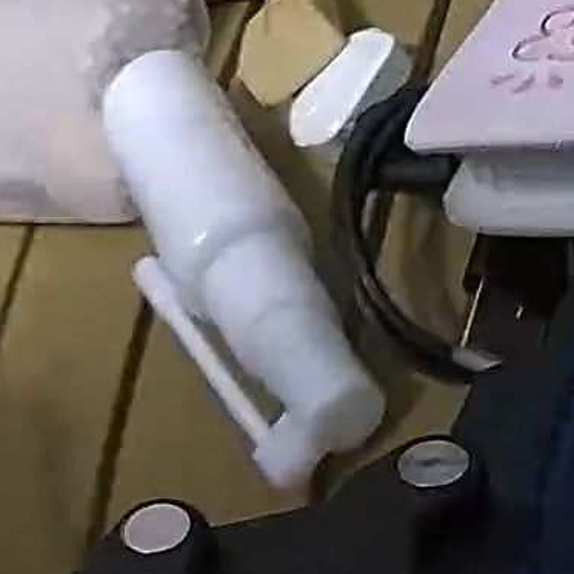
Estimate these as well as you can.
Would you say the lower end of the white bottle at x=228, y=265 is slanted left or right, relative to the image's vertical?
Right

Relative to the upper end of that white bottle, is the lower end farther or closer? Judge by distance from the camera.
Closer

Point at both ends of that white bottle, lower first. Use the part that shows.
x=337, y=464 and x=139, y=56

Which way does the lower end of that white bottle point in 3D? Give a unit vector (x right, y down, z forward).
x=0.40, y=0.74, z=-0.54

